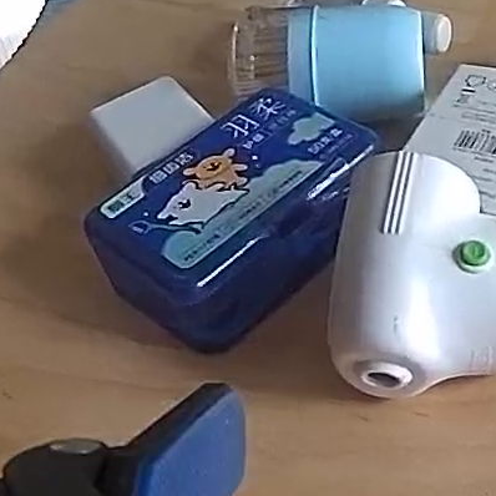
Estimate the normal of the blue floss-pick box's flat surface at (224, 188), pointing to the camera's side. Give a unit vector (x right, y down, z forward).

x=-0.22, y=-0.71, z=-0.67

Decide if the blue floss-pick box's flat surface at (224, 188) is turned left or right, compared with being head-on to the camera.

left

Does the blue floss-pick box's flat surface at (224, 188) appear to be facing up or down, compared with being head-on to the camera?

up

